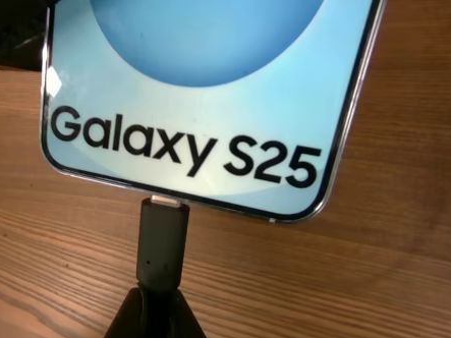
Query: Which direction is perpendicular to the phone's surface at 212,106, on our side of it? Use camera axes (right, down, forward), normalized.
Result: [-0.03, 0.21, -0.98]
